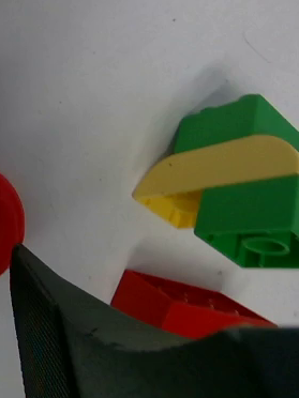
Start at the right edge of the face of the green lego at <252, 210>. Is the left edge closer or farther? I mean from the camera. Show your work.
Normal (right, down, forward): x=-0.58, y=-0.43, z=-0.69
Result: farther
